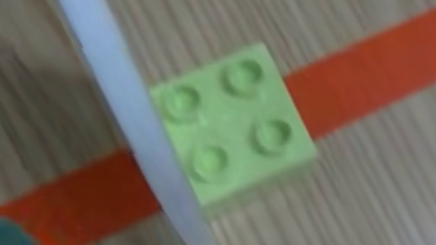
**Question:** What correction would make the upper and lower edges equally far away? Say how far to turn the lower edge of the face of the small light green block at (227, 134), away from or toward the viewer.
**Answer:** turn it 14 degrees away from the viewer

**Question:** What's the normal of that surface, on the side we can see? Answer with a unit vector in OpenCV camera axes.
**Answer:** x=-0.06, y=-0.26, z=-0.96

